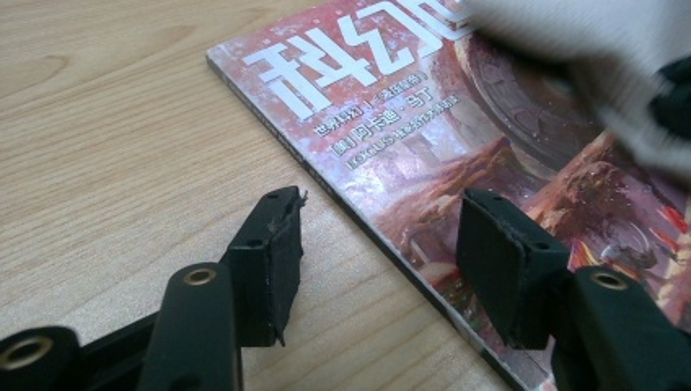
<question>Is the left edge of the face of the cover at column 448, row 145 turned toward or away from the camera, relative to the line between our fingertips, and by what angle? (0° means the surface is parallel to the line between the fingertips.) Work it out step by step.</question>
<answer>Normal (right, down, forward): x=0.09, y=-0.50, z=-0.86
Line between the fingertips: x=1.00, y=0.00, z=0.00
Result: 5 degrees toward</answer>
